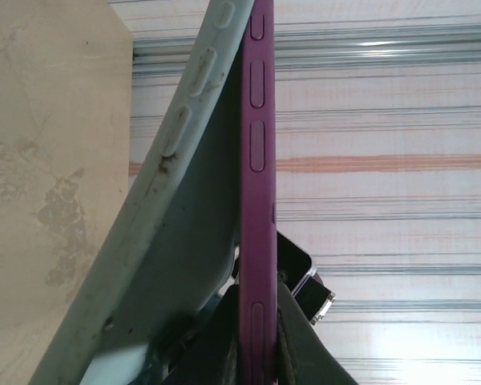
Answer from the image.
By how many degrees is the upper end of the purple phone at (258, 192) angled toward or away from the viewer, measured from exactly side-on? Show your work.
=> Ends: upper (258, 0); lower (258, 384)
Axis, lower to upper (right, down, forward): [0.01, -0.99, 0.15]
Result: away by 13 degrees
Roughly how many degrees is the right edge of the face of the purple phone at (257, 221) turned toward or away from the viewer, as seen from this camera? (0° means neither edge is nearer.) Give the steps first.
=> Normal (right, down, forward): [0.04, -0.15, -0.99]
Result: away by 6 degrees
